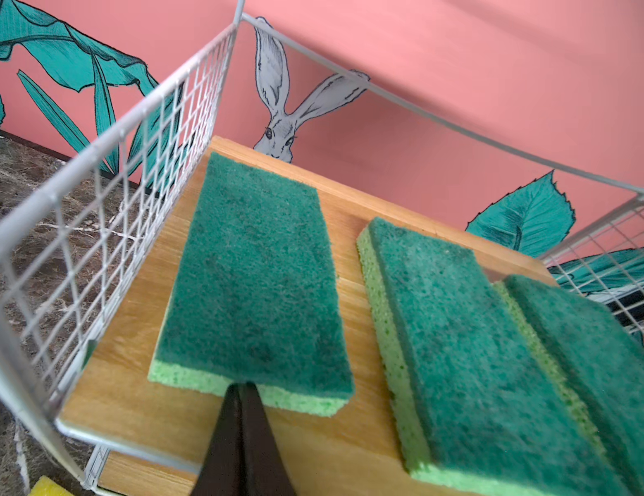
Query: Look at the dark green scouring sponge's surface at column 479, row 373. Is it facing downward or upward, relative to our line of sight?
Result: Up.
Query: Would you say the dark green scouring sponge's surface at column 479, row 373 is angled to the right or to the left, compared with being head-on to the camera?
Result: Right.
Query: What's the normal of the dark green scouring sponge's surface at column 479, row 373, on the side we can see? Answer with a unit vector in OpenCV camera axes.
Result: (0.42, -0.66, -0.62)
